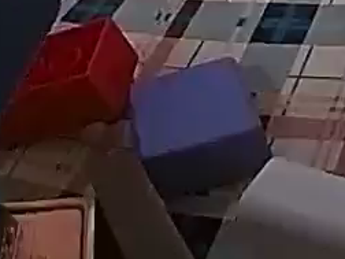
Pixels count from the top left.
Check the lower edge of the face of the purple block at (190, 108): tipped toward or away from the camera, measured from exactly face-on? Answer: Toward
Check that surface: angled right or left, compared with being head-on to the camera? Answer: Left
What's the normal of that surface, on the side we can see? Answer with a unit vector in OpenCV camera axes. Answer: [-0.26, -0.69, -0.68]
